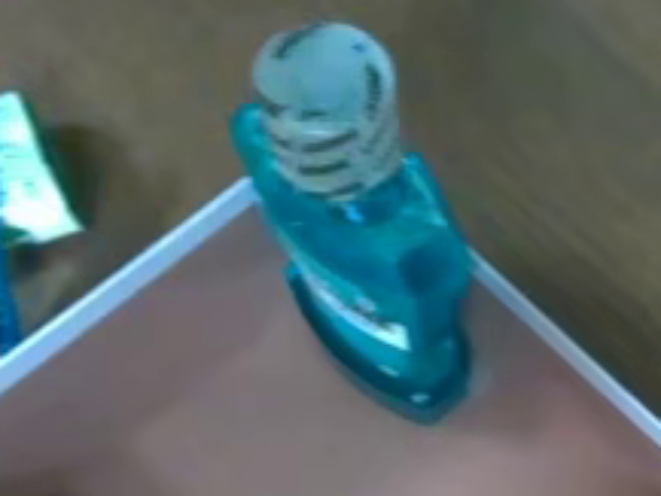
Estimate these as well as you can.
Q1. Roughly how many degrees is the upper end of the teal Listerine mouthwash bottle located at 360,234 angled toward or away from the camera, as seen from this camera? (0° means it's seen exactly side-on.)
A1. toward by 52°

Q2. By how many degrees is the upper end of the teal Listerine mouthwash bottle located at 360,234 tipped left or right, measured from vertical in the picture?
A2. left by 20°

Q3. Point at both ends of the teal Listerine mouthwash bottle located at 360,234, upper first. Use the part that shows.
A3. 287,32 and 429,421

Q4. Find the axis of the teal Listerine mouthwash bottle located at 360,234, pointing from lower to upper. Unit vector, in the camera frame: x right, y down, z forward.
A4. [-0.23, -0.60, -0.76]

